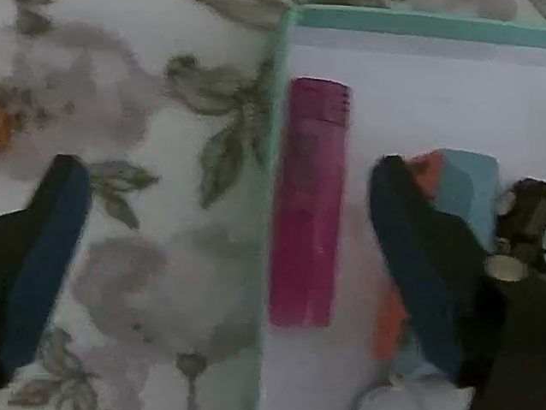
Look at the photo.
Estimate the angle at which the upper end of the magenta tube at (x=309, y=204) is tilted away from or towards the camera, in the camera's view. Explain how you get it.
Ends: upper (x=319, y=78); lower (x=295, y=329)
Axis, lower to upper (right, down, forward): [0.09, -1.00, 0.01]
Result: 1 degree away
